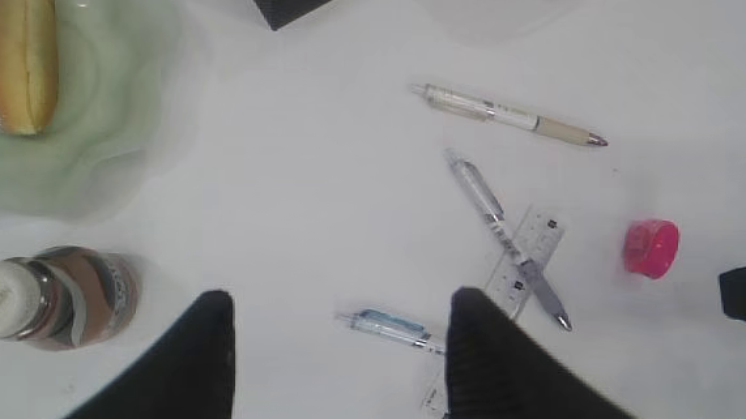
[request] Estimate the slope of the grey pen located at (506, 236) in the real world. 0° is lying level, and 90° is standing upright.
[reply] 1°
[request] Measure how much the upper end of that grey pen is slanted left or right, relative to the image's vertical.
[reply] 33° left
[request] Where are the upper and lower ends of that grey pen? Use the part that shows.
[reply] (450, 148) and (568, 331)
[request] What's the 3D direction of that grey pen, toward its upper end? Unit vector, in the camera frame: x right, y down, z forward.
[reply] [-0.52, -0.86, 0.05]
